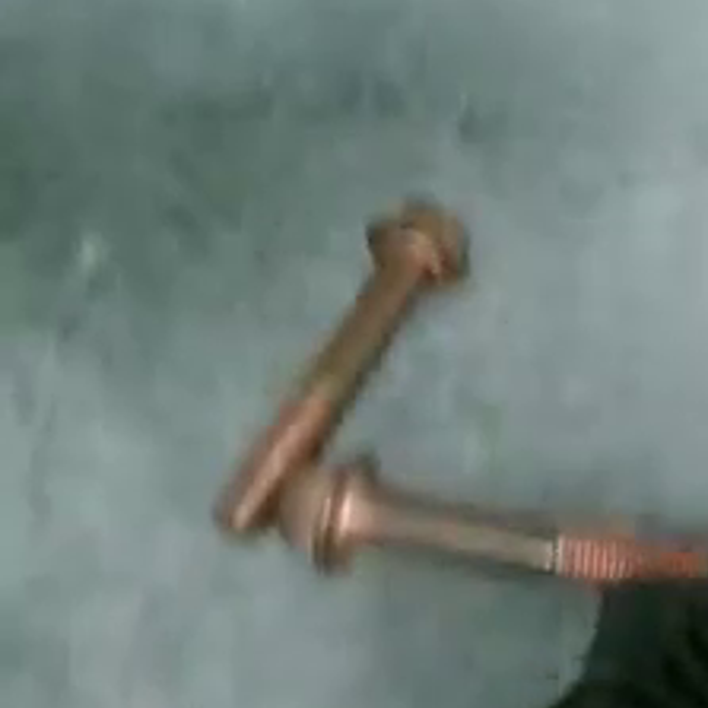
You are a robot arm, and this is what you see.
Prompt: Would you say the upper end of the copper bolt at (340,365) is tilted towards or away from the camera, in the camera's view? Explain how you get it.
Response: Ends: upper (445,211); lower (228,531)
Axis, lower to upper (right, down, forward): x=0.45, y=-0.75, z=0.48
Result: away from the camera

